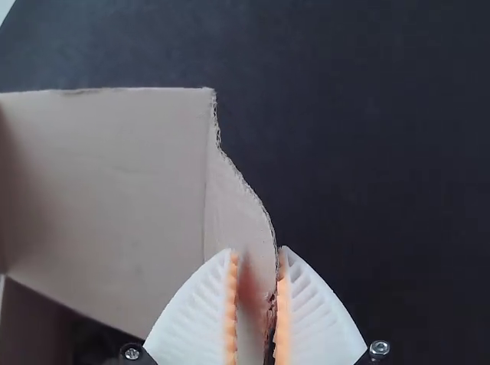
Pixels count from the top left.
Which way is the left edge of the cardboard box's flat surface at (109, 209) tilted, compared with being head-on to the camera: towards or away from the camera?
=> Away from the camera.
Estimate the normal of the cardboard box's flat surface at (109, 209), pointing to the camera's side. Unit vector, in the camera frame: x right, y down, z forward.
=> x=-0.36, y=0.04, z=-0.93
